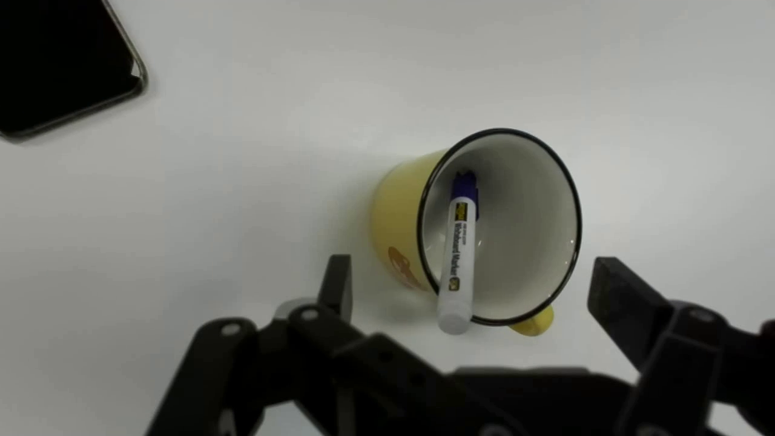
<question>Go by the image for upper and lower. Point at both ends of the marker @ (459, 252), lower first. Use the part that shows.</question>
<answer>(452, 334) and (467, 171)</answer>
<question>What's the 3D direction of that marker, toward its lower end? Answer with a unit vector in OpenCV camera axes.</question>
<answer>(-0.19, 0.55, -0.82)</answer>
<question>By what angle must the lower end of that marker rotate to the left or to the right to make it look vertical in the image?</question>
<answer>turn it 5 degrees to the right</answer>
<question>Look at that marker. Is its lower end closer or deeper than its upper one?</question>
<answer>closer</answer>
